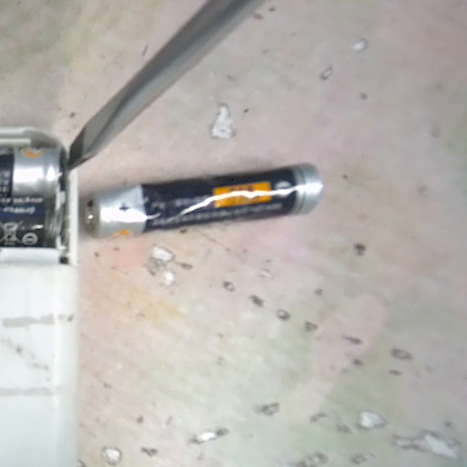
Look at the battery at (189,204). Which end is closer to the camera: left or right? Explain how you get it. Ends: right (322,186); left (83,218)
Axis, left to right (right, down, forward): (0.83, -0.09, 0.55)
Result: Left
